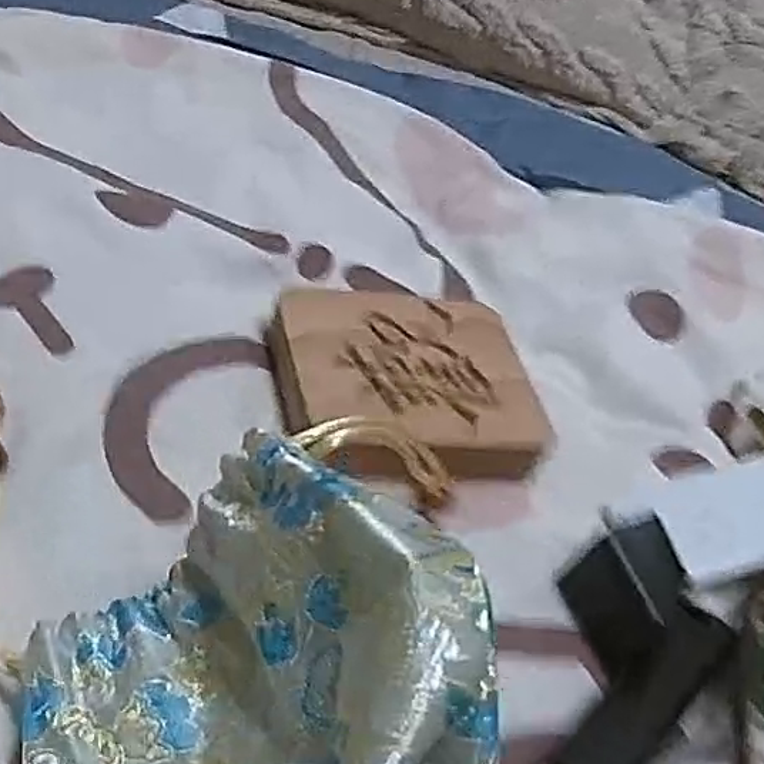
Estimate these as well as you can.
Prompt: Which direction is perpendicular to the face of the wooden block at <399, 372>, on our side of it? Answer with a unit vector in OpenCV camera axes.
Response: x=0.30, y=-0.70, z=-0.65

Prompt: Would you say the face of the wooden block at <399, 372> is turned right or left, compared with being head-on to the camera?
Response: right

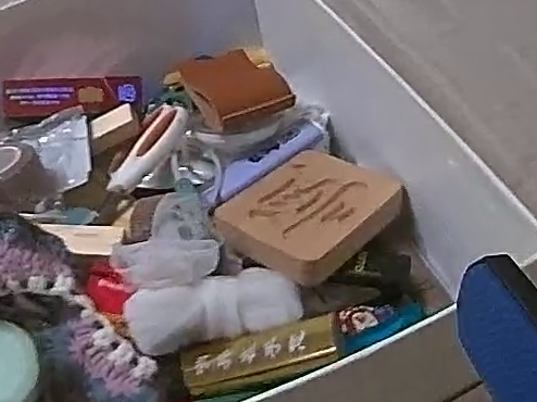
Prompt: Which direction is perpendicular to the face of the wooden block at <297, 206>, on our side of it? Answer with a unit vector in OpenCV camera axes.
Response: x=-0.07, y=-0.81, z=-0.59

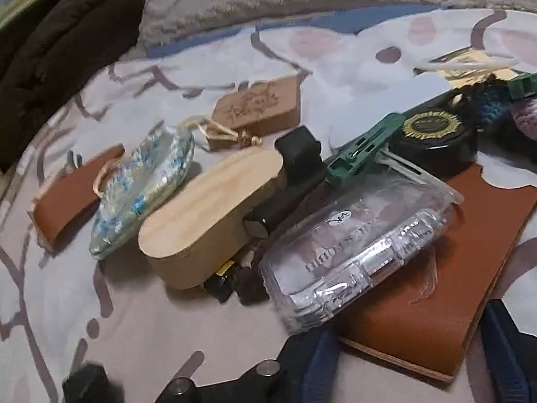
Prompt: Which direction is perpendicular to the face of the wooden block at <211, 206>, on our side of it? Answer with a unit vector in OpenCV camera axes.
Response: x=-0.21, y=-0.75, z=-0.63

